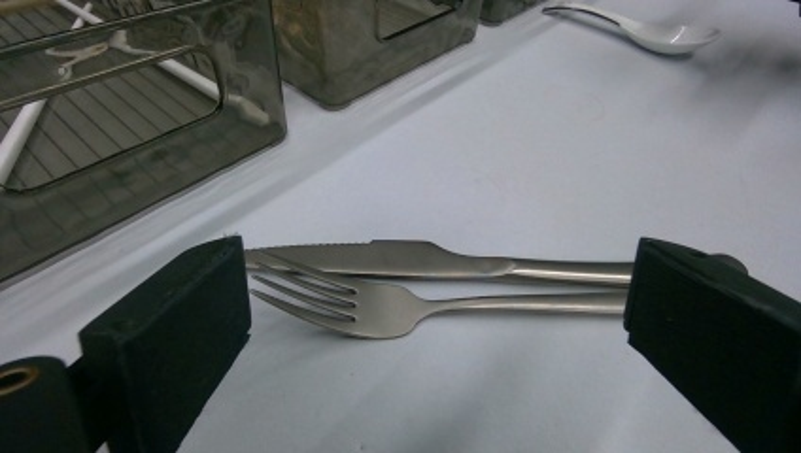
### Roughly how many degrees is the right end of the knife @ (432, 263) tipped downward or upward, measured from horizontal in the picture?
4° down.

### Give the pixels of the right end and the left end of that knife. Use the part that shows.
(631, 276) and (246, 251)

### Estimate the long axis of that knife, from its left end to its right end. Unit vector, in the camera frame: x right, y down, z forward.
(1.00, 0.07, 0.02)

